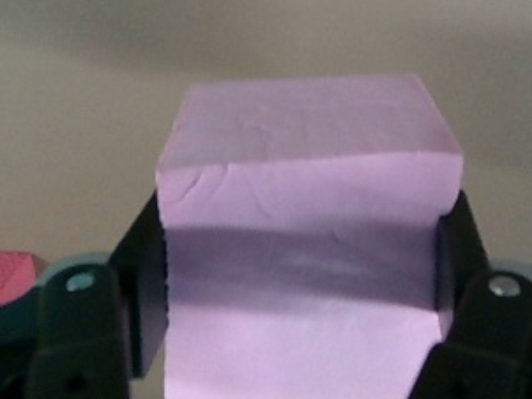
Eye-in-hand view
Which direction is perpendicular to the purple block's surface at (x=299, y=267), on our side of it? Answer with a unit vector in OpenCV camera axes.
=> [0.02, 0.47, -0.88]
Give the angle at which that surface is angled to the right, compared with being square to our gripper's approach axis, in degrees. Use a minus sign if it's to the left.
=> 8
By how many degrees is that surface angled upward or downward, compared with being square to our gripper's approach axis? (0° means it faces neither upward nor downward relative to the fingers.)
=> 6 deg down
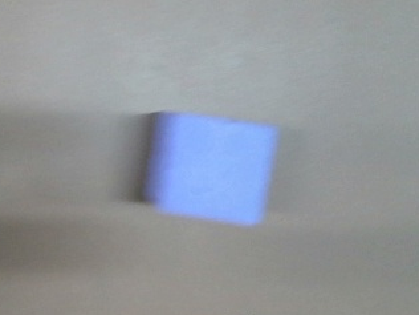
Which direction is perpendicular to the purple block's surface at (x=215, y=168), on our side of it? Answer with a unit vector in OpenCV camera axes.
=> [0.22, 0.11, -0.97]
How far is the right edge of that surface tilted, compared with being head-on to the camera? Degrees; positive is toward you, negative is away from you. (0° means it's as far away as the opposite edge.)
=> -14
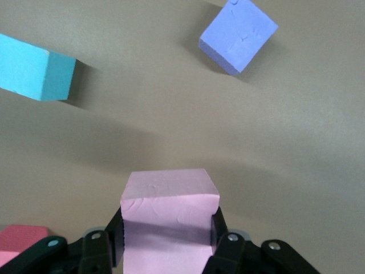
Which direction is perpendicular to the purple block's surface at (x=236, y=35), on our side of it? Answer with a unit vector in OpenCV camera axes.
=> [-0.02, 0.20, -0.98]
